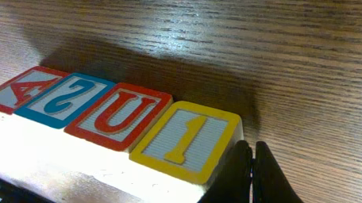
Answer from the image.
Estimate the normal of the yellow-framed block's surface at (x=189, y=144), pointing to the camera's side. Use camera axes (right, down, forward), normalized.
[-0.21, -0.71, -0.68]
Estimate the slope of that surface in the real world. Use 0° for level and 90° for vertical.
88°
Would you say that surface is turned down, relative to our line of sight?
No
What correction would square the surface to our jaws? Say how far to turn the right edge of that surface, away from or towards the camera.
Turn it 3° away from the camera
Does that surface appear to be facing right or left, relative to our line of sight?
Left
